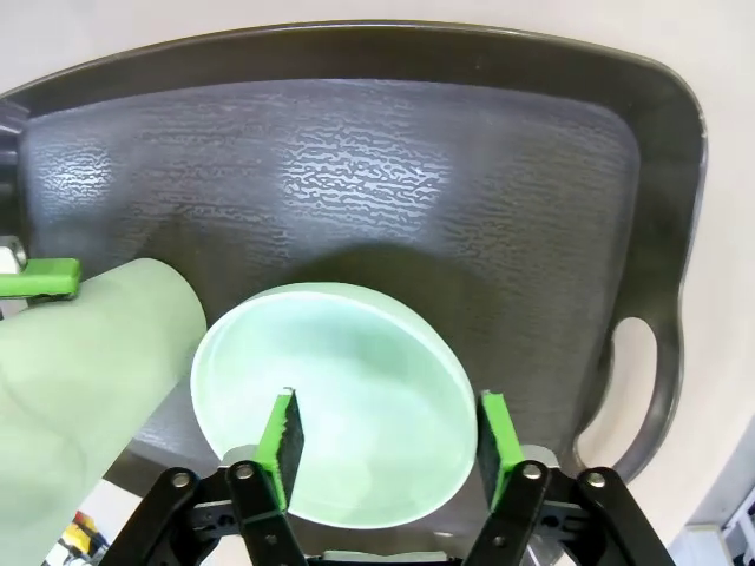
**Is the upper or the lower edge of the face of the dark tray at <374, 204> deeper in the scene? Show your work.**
Normal (right, down, forward): [-0.18, 0.36, -0.91]
Result: Lower.

